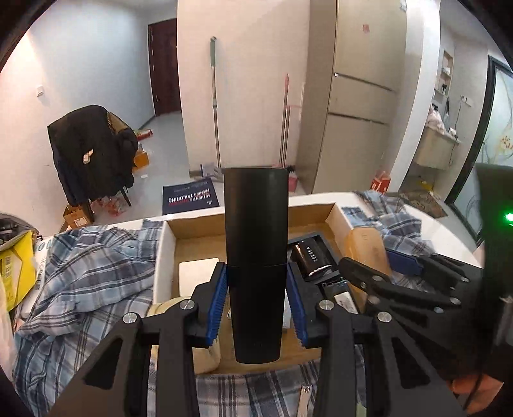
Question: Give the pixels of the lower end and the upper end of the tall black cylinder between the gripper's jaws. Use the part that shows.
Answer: (255, 364) and (257, 166)

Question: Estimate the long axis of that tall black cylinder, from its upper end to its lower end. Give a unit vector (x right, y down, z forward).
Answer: x=-0.01, y=1.00, z=0.02

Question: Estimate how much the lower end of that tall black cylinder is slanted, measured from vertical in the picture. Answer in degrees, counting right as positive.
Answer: -1

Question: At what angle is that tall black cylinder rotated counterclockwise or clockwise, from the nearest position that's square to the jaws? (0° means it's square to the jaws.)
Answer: 0°

